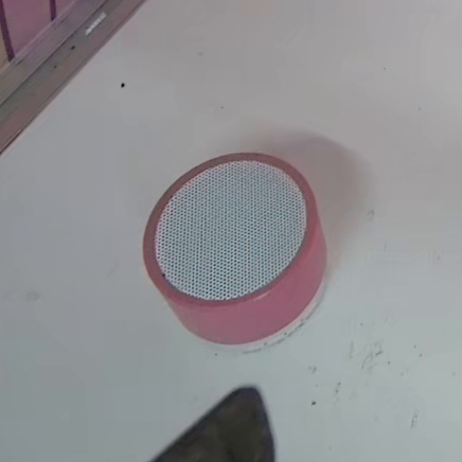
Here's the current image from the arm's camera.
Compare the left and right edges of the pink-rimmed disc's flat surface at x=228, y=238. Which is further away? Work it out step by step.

Normal (right, down, forward): [-0.16, -0.36, -0.92]
Result: left

